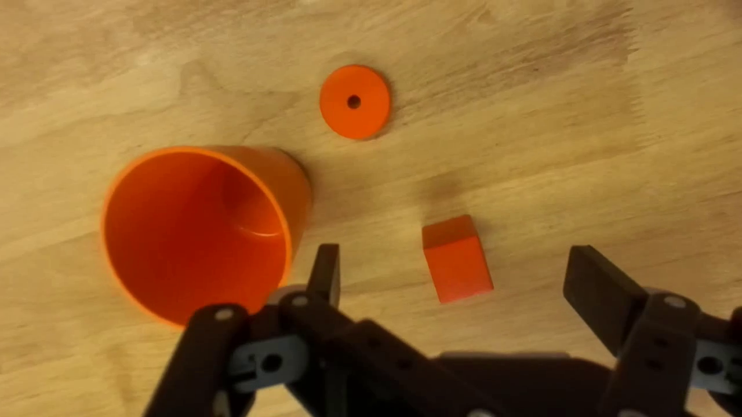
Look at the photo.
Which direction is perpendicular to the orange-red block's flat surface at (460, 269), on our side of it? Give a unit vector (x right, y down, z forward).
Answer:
[-0.09, 0.32, -0.94]
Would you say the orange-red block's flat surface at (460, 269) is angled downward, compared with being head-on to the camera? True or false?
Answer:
true
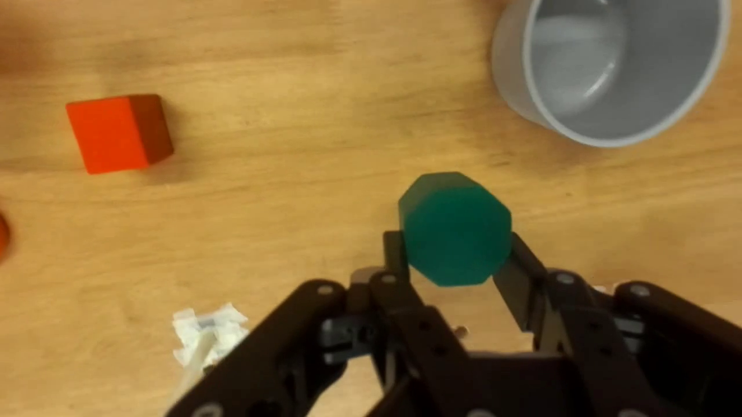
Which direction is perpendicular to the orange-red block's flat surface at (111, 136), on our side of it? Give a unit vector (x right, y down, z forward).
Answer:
[0.10, 0.33, -0.94]
